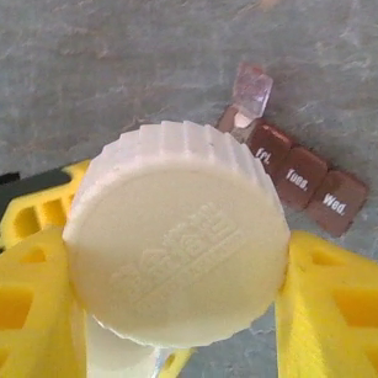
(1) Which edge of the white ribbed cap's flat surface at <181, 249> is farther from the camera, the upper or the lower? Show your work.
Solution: Normal (right, down, forward): [0.02, 0.44, -0.90]
Result: the lower edge
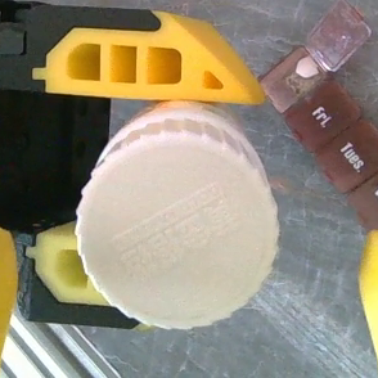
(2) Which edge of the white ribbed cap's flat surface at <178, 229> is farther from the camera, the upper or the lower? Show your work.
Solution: Normal (right, down, forward): [-0.06, 0.27, -0.96]
Result: the lower edge
